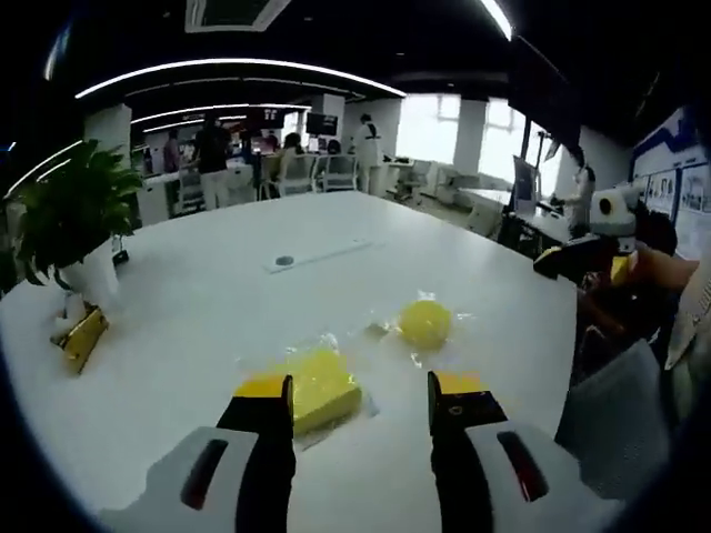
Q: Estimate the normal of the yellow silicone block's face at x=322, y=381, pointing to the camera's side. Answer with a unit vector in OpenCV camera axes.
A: (0.06, -0.89, -0.45)
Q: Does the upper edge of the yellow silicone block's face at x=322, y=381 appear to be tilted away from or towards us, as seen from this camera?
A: away
